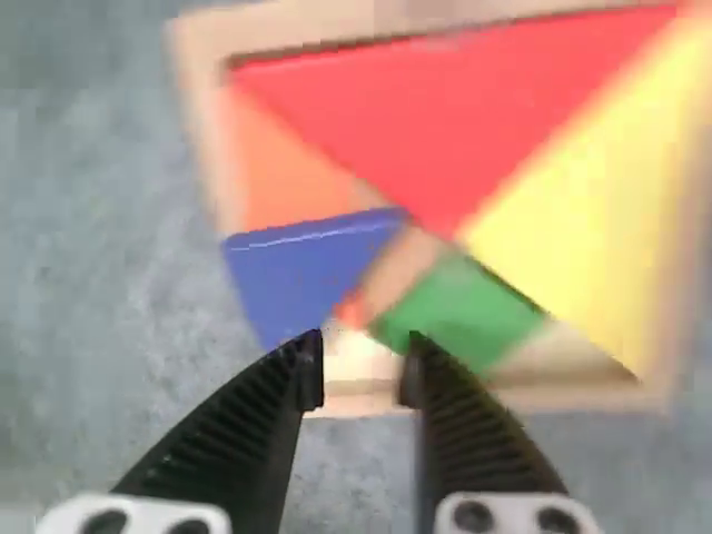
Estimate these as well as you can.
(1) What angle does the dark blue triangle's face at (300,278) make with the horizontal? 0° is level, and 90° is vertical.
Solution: 6°
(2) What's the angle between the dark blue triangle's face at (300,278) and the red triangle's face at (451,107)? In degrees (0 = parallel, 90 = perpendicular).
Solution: 6°
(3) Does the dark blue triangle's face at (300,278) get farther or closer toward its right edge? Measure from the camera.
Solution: closer
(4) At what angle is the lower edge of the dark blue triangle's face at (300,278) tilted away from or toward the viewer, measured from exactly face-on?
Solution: 36° away
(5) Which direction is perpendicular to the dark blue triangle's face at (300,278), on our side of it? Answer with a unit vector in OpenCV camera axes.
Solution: (-0.11, 0.55, -0.83)
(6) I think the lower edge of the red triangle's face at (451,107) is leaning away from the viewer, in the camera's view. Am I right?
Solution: yes
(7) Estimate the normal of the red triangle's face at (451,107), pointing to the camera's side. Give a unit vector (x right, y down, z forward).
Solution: (-0.12, 0.47, -0.88)
